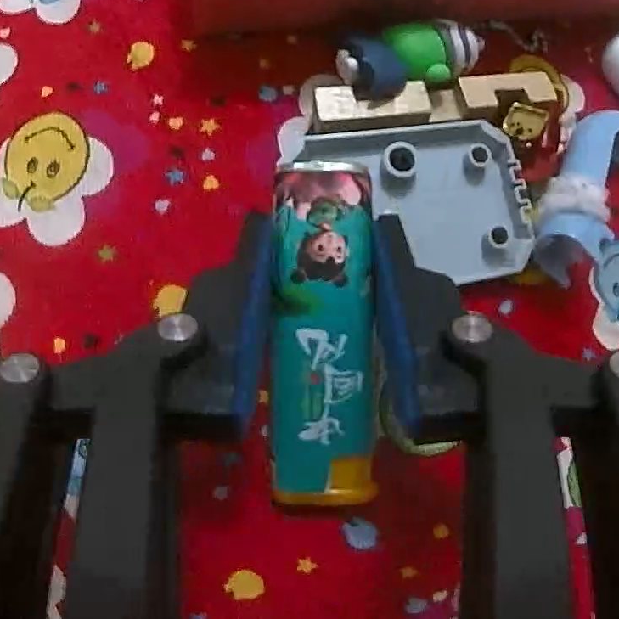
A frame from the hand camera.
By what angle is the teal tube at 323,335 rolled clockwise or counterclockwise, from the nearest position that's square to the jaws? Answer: 1 deg clockwise.
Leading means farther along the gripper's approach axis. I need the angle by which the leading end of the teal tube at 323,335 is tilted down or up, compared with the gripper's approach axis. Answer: 50 deg up.
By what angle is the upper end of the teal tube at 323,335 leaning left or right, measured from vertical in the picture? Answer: 1 deg right.
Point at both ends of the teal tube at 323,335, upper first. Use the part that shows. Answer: 325,163 and 321,504
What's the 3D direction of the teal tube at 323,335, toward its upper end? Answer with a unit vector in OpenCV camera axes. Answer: x=0.02, y=-1.00, z=0.02
